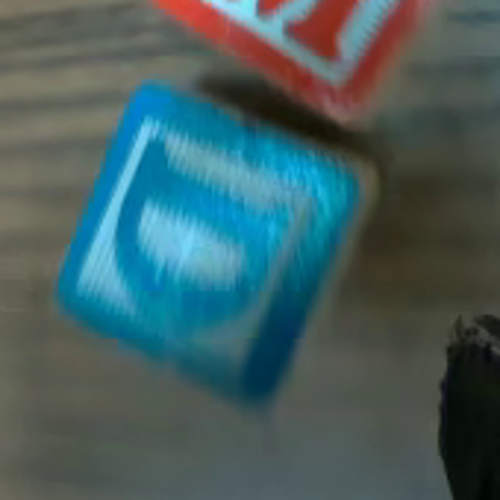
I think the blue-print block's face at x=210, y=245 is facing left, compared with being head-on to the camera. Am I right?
yes
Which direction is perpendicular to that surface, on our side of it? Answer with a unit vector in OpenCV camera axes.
x=-0.19, y=0.09, z=-0.98
